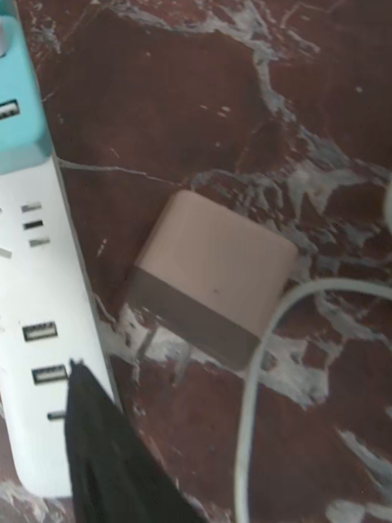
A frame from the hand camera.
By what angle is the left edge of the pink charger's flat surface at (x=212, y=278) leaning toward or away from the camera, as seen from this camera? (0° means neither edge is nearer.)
15 degrees toward
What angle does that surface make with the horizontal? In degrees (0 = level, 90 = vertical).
2 degrees
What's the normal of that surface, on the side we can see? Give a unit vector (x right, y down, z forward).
[0.23, 0.00, -0.97]
